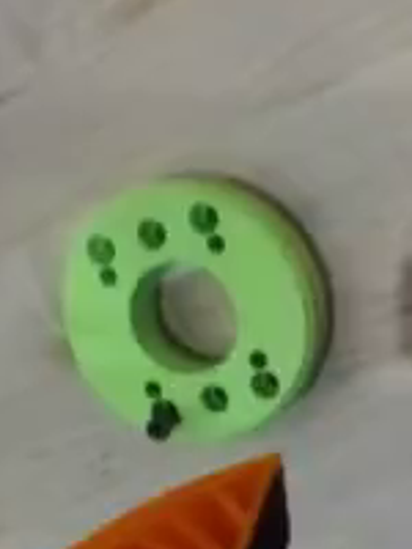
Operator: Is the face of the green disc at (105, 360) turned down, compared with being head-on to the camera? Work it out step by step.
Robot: Normal (right, down, forward): (-0.39, 0.15, -0.91)
Result: Yes
